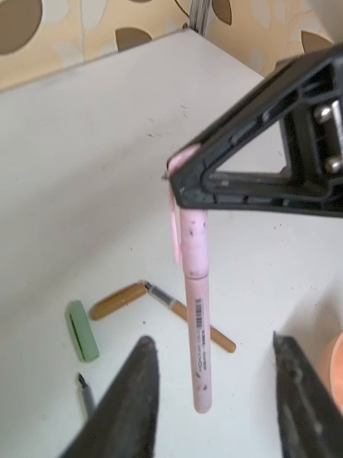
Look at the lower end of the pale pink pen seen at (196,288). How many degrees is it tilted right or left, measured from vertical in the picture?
right by 3 degrees
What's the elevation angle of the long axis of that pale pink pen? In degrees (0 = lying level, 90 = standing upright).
58 degrees
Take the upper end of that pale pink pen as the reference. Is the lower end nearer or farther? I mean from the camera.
farther
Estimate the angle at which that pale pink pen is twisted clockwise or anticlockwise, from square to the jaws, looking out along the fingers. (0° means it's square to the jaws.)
anticlockwise by 2 degrees
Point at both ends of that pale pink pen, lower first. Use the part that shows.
(203,413) and (190,186)
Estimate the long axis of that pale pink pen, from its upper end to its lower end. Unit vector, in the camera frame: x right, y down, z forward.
x=0.09, y=0.89, z=0.45
